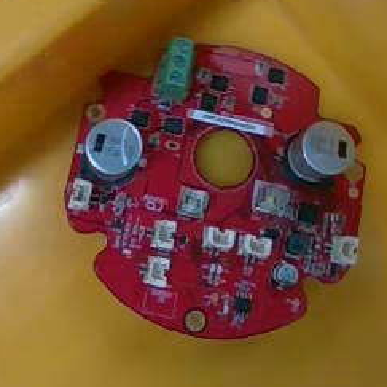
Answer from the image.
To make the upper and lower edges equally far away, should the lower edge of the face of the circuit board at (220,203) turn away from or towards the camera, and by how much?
turn it 8 deg away from the camera
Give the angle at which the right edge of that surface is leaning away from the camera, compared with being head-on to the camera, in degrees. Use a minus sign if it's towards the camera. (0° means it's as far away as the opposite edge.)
12
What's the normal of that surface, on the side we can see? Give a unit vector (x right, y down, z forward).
[0.17, -0.14, -0.98]
